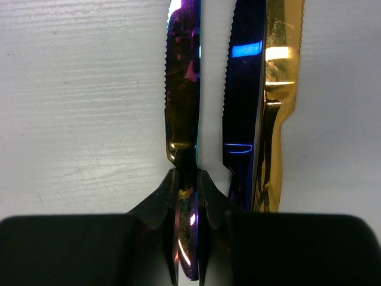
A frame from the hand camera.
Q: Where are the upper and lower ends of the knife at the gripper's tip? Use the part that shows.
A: (x=180, y=0) and (x=188, y=280)
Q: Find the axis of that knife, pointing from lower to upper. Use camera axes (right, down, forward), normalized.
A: (-0.02, -0.95, -0.30)
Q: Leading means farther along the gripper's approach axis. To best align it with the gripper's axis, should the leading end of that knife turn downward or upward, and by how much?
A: turn it 59 degrees downward
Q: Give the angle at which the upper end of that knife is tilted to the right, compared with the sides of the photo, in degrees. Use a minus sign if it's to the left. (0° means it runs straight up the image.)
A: -2
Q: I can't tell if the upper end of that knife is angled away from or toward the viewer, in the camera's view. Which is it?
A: toward the viewer
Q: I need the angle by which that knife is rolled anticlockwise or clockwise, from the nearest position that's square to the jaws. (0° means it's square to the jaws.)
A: 1 degree anticlockwise
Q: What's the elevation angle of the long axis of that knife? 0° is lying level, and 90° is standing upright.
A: 4 degrees
